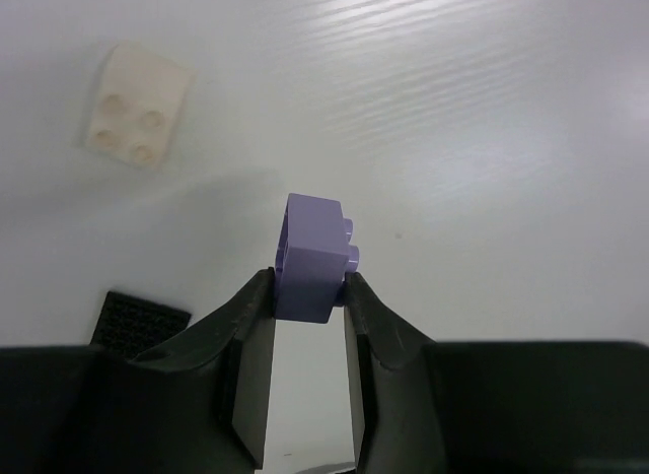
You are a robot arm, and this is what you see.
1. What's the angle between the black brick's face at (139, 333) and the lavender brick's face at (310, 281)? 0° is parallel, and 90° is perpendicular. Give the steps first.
Normal (right, down, forward): [0.15, 0.39, -0.91]
Other normal: [0.06, 0.60, -0.80]
Result: 14 degrees
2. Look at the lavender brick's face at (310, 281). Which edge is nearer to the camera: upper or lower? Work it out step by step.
Normal (right, down, forward): [0.06, 0.60, -0.80]
Result: the upper edge
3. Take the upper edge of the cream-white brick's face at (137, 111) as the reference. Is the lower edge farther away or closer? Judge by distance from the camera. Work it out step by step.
Normal (right, down, forward): [0.18, 0.43, -0.89]
Result: farther away
